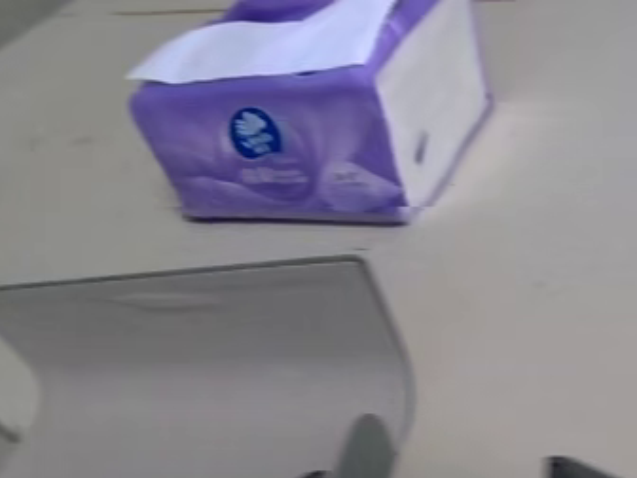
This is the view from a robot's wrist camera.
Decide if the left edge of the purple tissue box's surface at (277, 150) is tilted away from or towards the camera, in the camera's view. away from the camera
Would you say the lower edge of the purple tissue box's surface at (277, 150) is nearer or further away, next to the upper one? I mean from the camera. further away
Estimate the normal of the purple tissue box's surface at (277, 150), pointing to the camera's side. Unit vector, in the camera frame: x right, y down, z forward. [-0.46, 0.56, -0.69]
